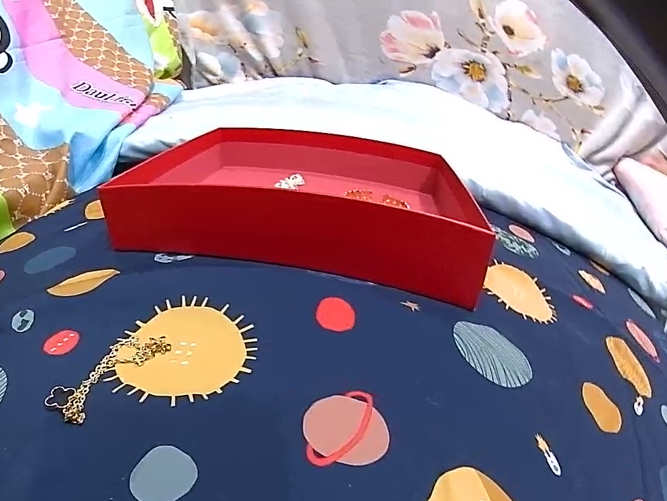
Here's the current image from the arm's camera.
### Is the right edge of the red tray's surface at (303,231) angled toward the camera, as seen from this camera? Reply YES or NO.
YES

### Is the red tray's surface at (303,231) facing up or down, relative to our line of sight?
Down

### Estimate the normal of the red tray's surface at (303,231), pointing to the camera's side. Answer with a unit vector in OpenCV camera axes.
x=-0.14, y=0.42, z=-0.90

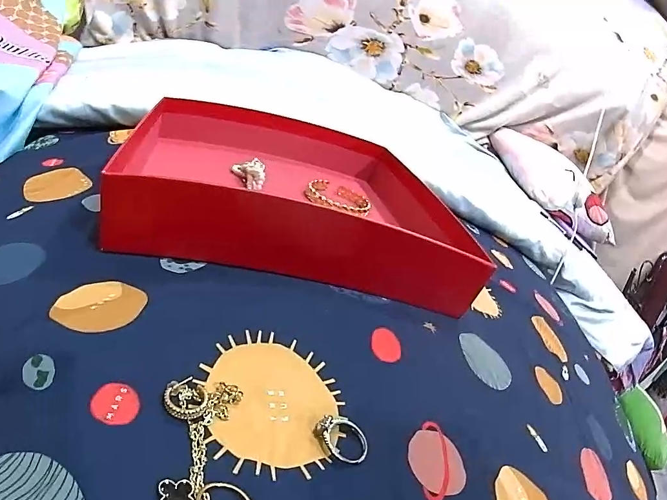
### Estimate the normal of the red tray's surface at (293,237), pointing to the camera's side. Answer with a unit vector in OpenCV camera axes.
x=0.18, y=0.55, z=-0.82

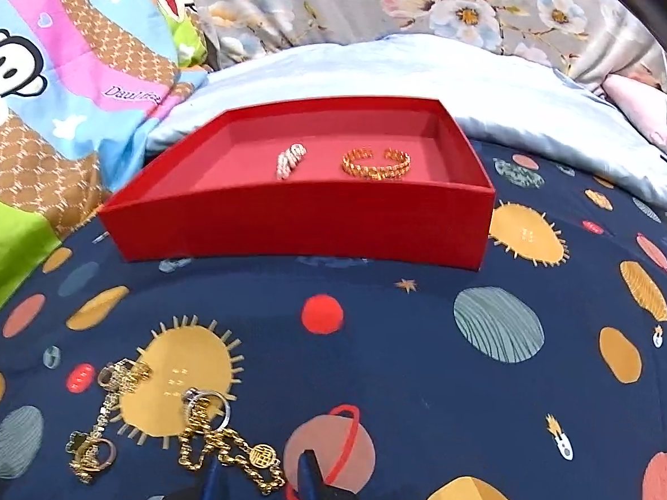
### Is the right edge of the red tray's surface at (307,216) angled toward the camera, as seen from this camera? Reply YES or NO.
YES

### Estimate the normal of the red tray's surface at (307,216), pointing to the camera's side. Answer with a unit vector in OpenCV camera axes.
x=-0.17, y=0.60, z=-0.78

